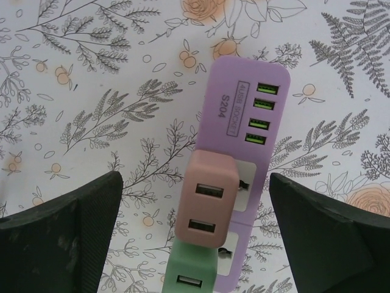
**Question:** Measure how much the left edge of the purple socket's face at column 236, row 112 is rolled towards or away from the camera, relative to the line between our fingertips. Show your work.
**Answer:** Normal (right, down, forward): x=-0.06, y=0.15, z=-0.99
Line between the fingertips: x=1.00, y=0.00, z=-0.01
Result: Away by 3 degrees

